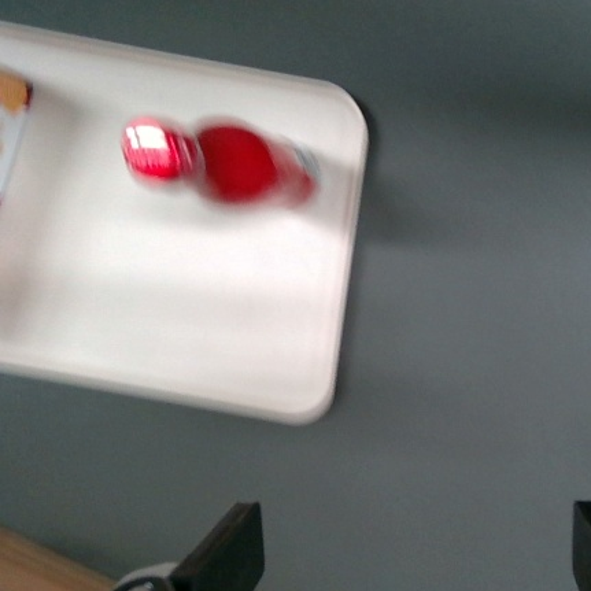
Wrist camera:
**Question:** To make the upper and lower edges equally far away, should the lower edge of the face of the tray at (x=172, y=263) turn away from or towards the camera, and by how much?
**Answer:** turn it 6° towards the camera

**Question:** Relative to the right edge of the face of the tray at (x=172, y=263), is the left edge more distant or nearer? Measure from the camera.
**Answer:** more distant

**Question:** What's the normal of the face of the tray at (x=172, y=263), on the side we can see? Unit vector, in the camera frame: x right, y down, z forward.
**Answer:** (-0.29, 0.13, -0.95)

